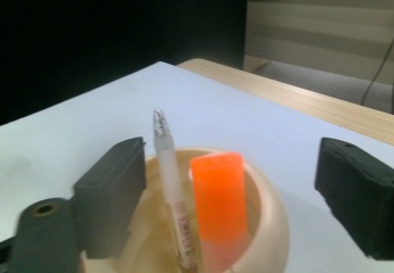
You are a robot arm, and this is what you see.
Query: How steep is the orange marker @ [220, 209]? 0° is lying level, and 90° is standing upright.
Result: 67 degrees.
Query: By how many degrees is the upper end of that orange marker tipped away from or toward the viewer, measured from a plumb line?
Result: 23 degrees away.
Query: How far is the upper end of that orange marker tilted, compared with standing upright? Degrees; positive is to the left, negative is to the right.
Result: -1
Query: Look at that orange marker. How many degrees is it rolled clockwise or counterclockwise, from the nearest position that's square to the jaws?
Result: 6 degrees CCW.
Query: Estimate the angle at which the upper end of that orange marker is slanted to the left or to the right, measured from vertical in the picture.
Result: 5 degrees left.
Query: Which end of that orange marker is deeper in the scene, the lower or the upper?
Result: Lower.
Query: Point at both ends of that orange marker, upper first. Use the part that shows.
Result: [216, 154] and [226, 271]
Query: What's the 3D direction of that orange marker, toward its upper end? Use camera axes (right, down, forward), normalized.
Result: x=-0.10, y=-0.96, z=-0.24
